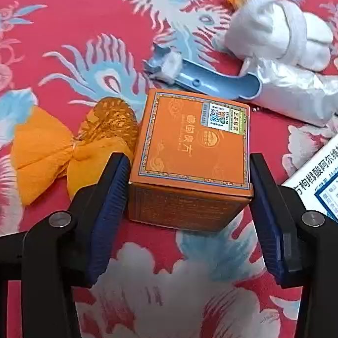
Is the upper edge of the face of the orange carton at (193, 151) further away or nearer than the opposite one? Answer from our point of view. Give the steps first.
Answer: Normal (right, down, forward): x=0.06, y=-0.40, z=-0.92
Result: Further away
